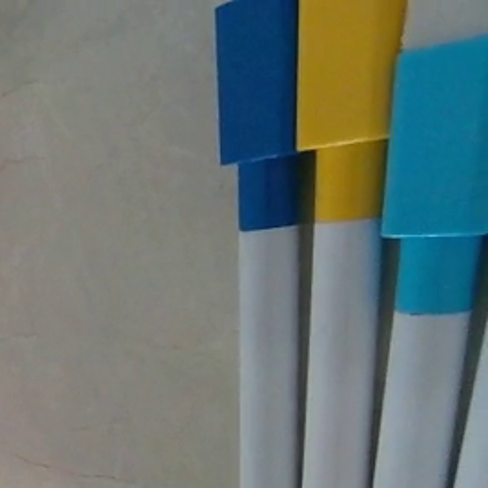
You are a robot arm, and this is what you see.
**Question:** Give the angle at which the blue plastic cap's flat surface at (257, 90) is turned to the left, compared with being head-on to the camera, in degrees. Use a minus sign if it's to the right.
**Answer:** 26

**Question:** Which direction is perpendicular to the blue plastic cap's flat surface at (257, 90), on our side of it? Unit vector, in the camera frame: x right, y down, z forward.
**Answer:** (-0.45, 0.10, -0.89)

